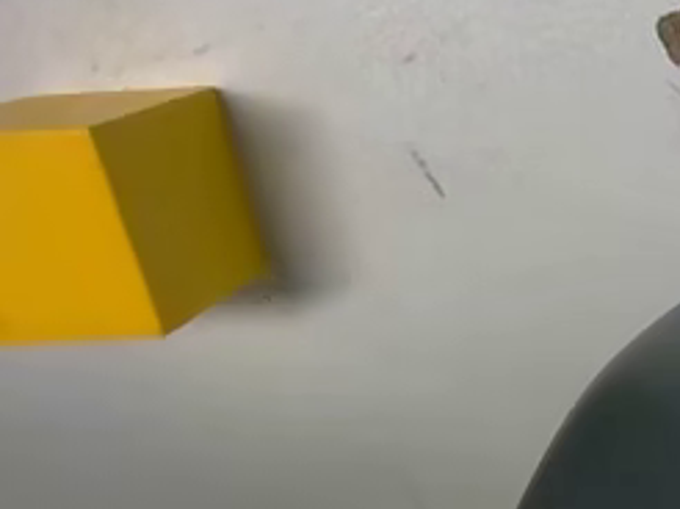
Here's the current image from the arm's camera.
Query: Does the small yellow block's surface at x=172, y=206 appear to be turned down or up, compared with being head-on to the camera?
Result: up
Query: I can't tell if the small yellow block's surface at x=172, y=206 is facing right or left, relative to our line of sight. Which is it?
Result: right
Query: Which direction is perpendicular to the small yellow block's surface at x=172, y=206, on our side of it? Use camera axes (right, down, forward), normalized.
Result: x=0.90, y=-0.09, z=-0.42
